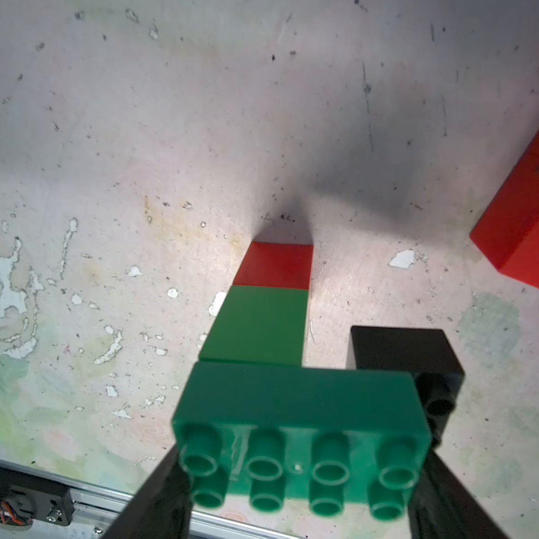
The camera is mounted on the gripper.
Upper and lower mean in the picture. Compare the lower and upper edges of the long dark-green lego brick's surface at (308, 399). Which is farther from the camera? Upper
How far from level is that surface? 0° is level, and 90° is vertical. 85°
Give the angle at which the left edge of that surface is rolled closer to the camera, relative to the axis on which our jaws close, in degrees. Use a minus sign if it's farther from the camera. 0
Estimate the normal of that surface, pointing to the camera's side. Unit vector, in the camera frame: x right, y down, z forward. (-0.05, -0.82, -0.57)
